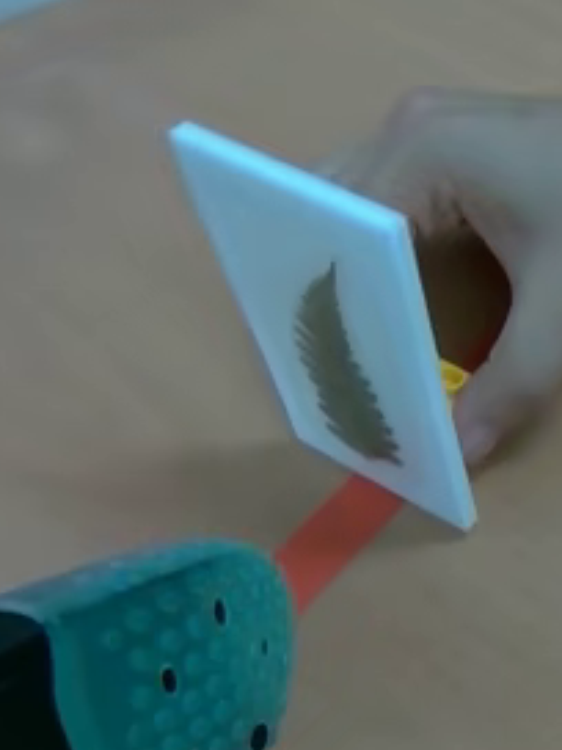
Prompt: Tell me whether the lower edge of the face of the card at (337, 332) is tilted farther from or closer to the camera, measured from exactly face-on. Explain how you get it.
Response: Normal (right, down, forward): (-0.66, 0.63, -0.40)
Result: farther from the camera

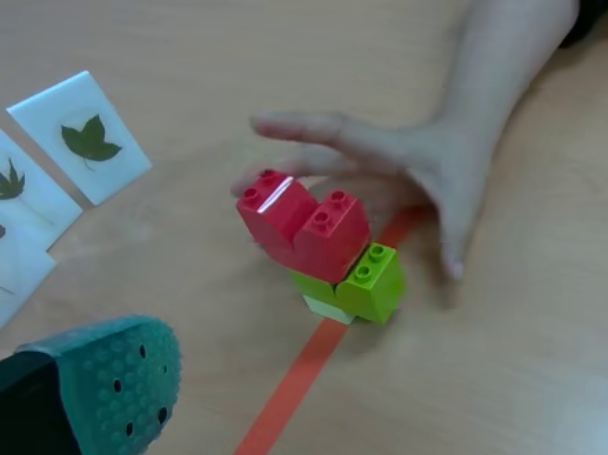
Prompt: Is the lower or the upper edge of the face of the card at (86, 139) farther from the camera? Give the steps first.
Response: Normal (right, down, forward): (0.66, 0.42, -0.63)
Result: the lower edge

